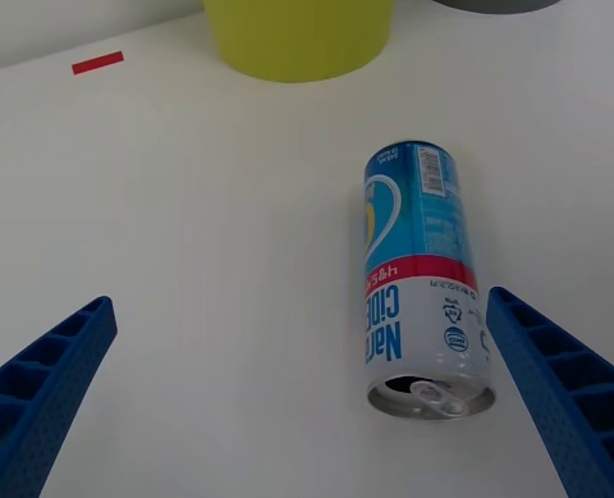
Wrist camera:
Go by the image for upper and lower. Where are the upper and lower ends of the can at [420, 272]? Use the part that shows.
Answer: [406, 141] and [436, 419]
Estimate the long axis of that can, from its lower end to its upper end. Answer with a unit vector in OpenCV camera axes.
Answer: (0.06, -0.83, 0.56)
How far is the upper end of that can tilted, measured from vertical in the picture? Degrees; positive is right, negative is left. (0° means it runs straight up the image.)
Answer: -6
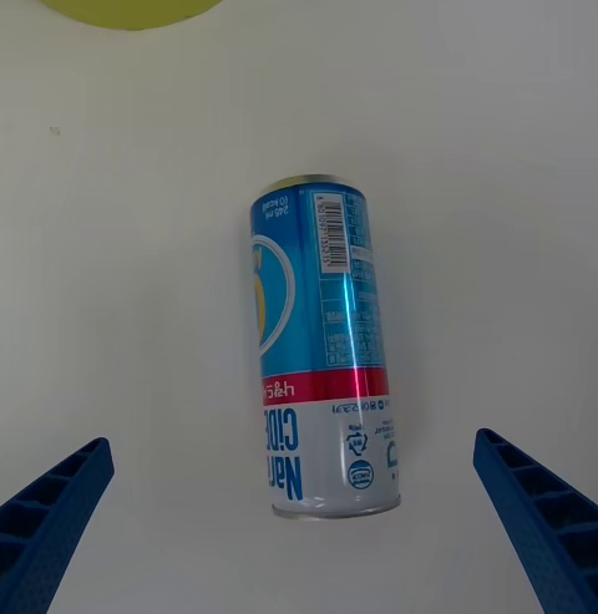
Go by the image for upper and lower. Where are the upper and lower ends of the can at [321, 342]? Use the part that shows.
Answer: [305, 176] and [338, 517]
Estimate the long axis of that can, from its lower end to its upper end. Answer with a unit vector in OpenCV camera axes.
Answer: (-0.09, -0.98, 0.19)
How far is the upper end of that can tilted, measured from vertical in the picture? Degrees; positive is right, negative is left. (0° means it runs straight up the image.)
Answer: -6
